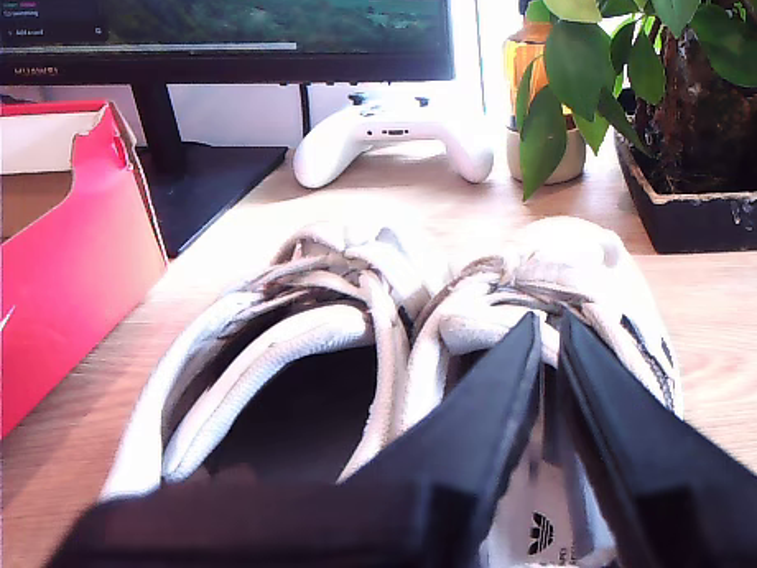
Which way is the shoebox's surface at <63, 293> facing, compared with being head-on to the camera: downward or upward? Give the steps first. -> Normal (right, down, forward): [0.94, 0.11, -0.33]
Result: down
